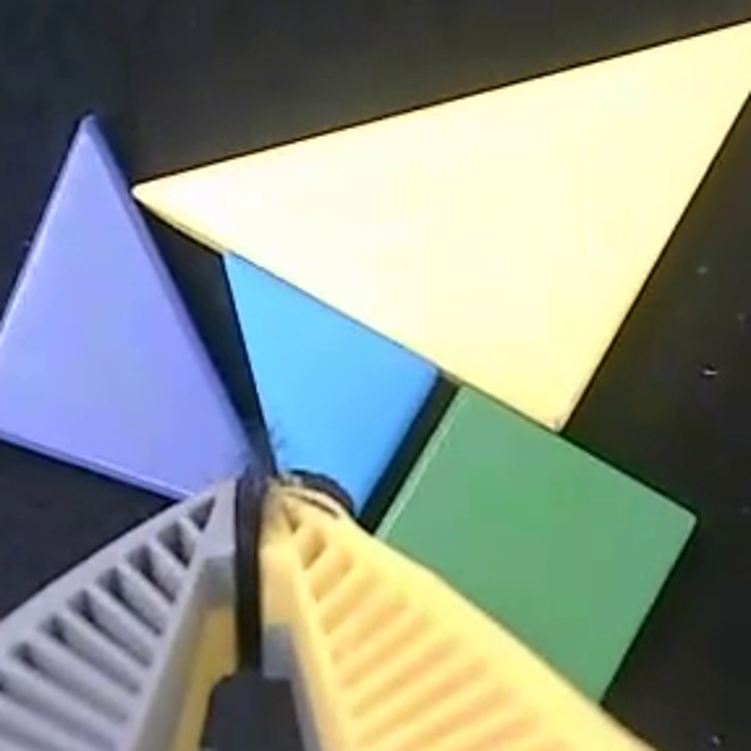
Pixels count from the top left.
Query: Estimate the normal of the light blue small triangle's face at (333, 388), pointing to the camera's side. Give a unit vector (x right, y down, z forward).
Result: (-0.01, -0.15, -0.99)
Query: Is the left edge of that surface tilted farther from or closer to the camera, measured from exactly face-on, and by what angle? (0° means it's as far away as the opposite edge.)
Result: Farther by 3°.
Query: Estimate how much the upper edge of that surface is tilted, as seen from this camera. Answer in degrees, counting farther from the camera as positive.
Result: 8
